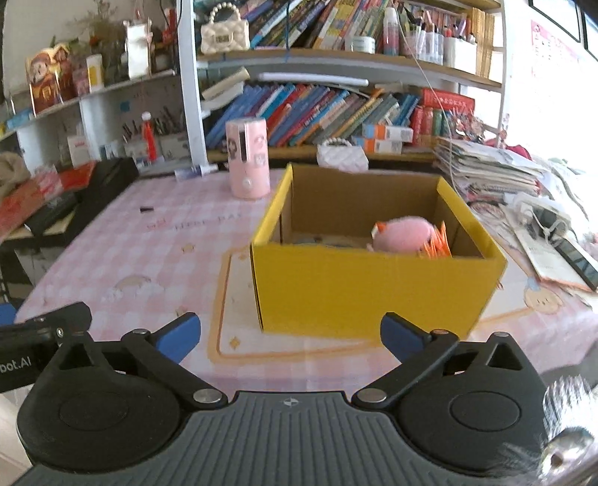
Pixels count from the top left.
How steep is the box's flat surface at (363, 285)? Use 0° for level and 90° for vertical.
90 deg
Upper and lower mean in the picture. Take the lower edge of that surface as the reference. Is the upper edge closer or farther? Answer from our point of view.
closer
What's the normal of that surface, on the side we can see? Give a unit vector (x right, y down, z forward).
(-0.12, 0.56, -0.82)
